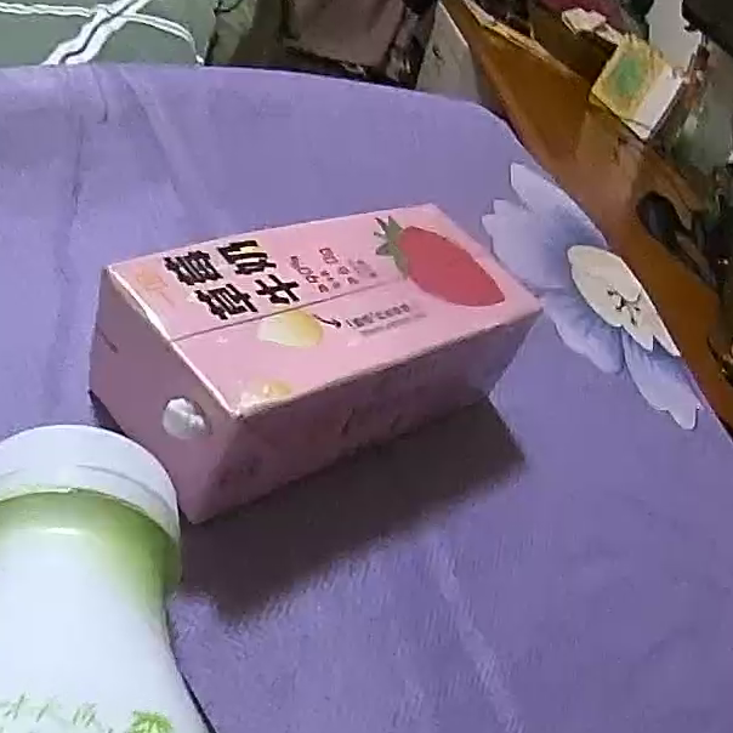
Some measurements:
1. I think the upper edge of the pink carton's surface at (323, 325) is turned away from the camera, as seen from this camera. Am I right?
Yes.
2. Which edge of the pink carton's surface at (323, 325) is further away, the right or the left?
Right.
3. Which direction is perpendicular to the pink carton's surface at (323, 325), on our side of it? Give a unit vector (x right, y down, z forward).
x=0.39, y=-0.68, z=-0.62
